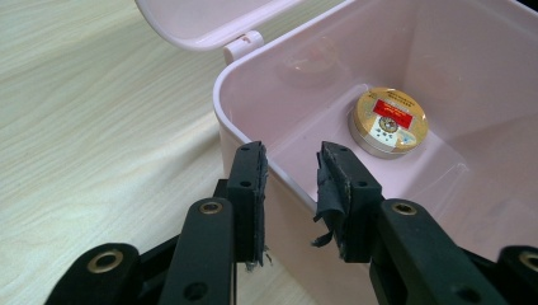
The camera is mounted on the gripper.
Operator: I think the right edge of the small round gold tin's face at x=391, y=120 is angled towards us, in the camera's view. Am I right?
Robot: No.
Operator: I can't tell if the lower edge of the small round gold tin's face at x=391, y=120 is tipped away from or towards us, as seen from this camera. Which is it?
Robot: Towards us.
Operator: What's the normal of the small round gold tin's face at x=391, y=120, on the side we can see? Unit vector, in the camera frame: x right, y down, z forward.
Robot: [0.09, -0.45, -0.89]
